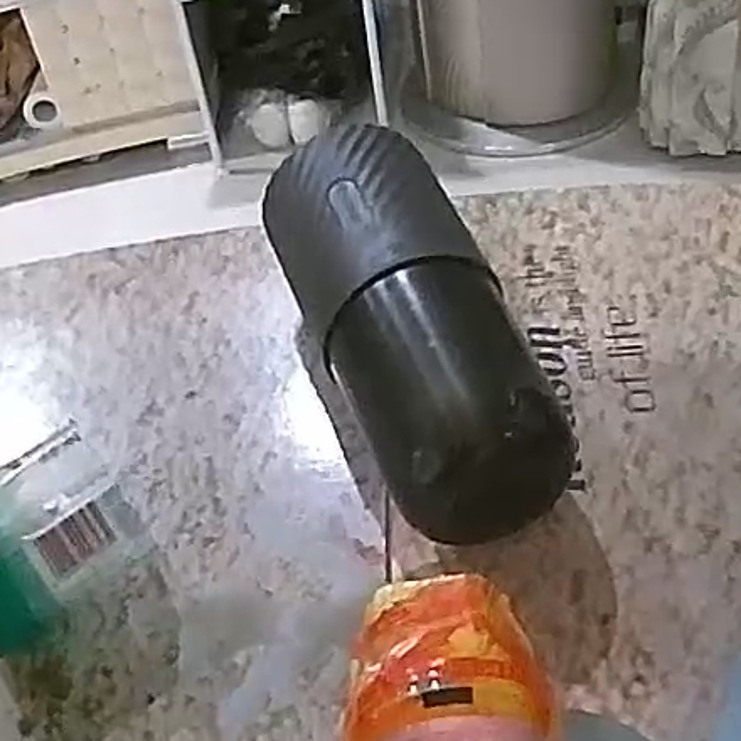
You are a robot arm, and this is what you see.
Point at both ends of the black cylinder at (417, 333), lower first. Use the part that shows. (513, 530) and (321, 136)
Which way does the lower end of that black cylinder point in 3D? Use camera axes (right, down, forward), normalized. x=0.34, y=0.76, z=-0.55
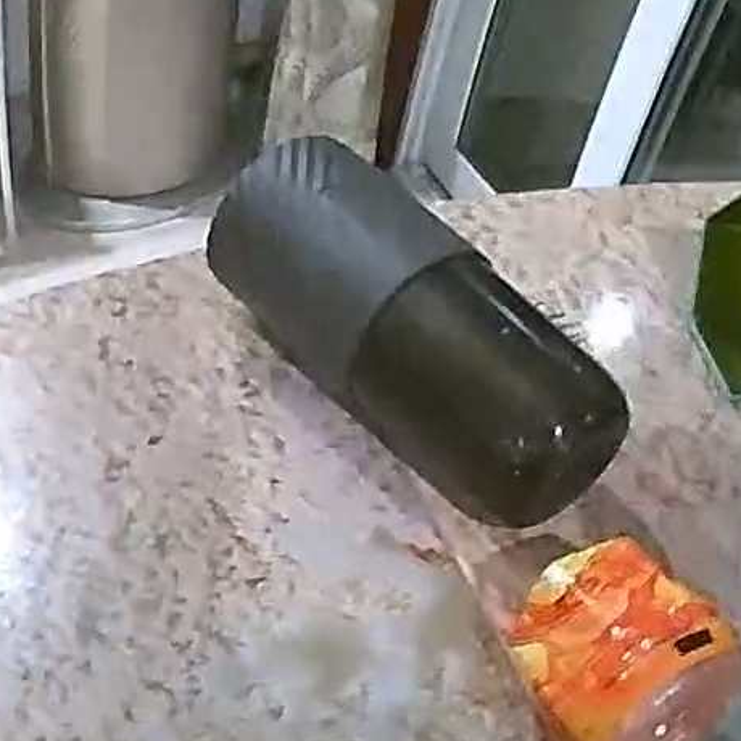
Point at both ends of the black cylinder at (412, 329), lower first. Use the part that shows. (568, 505) and (254, 160)
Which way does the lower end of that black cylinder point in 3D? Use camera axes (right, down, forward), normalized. x=0.60, y=0.70, z=-0.39
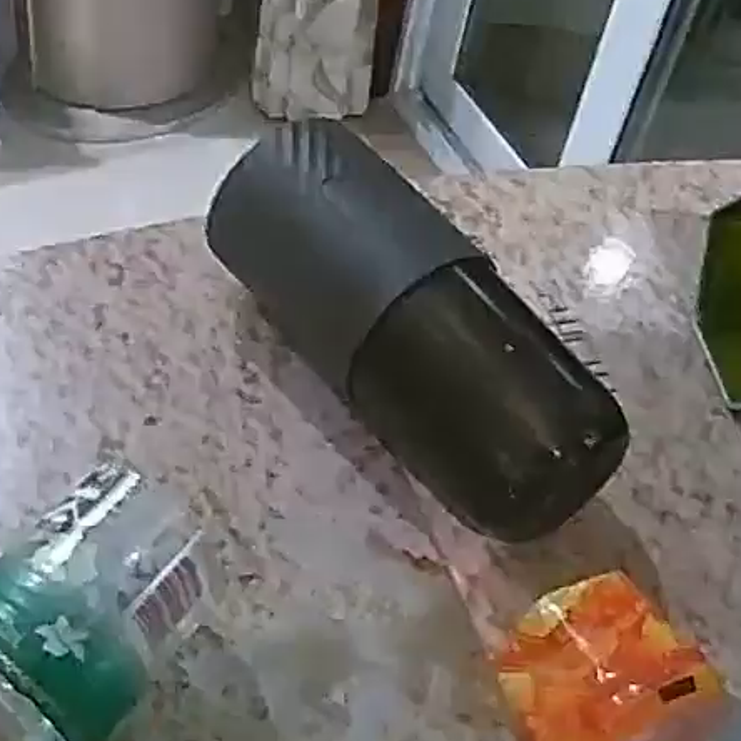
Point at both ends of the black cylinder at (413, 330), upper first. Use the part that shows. (247, 151) and (572, 516)
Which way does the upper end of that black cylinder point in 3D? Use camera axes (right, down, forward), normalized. x=-0.61, y=-0.72, z=0.33
